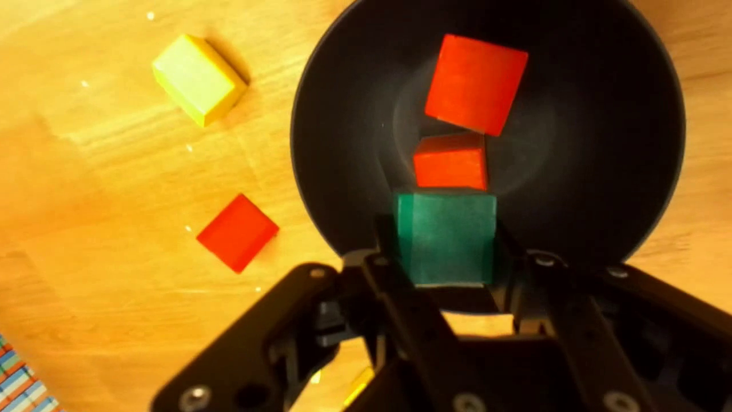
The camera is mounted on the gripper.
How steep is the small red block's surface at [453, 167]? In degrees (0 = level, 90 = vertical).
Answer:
4°
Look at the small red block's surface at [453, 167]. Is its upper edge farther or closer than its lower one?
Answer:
closer
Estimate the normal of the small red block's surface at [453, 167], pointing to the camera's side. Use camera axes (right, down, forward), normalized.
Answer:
x=-0.21, y=0.45, z=-0.87
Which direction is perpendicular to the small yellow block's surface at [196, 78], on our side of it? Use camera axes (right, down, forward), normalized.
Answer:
x=0.13, y=0.10, z=-0.99
